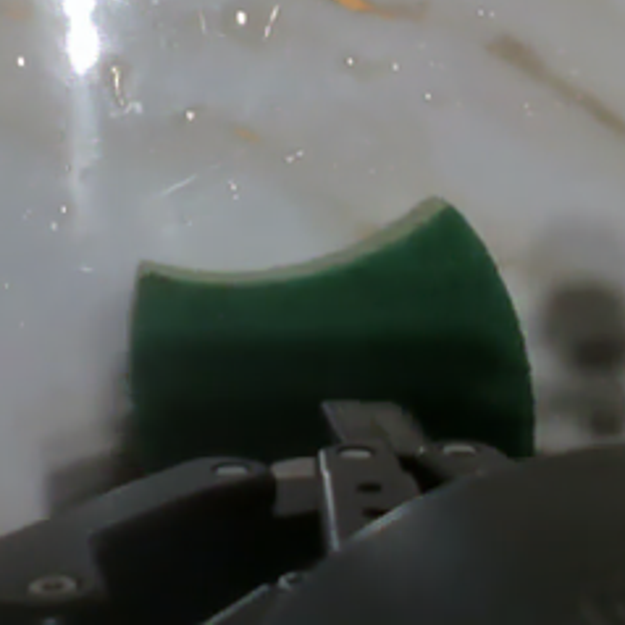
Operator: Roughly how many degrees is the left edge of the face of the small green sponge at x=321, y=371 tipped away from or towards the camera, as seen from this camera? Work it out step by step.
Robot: Normal (right, down, forward): [0.05, -0.06, -1.00]
Result: 3 degrees towards the camera
